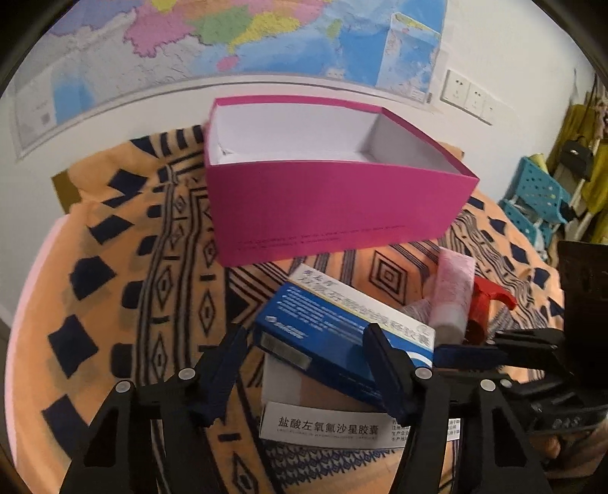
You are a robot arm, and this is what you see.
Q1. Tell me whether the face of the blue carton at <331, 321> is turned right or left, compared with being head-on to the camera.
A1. Right

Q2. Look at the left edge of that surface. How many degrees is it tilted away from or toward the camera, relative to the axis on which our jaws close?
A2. Toward by 10°

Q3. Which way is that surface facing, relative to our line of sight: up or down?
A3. Up

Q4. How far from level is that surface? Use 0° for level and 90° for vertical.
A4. 5°

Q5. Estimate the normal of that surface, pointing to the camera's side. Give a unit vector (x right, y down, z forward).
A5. (0.18, -0.75, -0.63)

